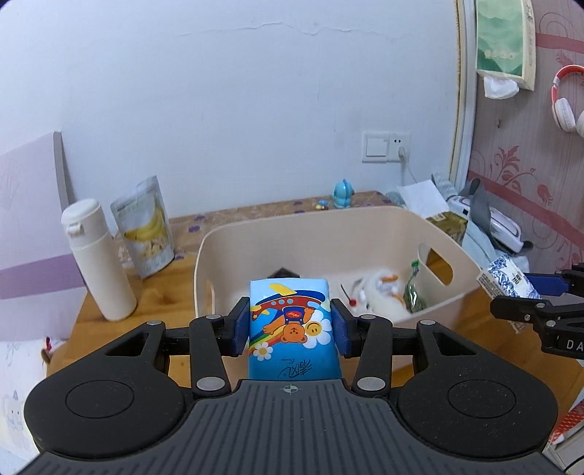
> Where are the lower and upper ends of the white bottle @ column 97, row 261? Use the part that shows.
column 124, row 318 and column 77, row 201
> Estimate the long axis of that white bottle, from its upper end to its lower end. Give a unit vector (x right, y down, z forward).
x=0.00, y=0.86, z=0.51
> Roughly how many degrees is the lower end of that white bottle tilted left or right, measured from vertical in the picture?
Right by 22°
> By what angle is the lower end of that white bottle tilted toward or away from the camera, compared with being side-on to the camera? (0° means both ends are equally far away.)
Away from the camera by 28°
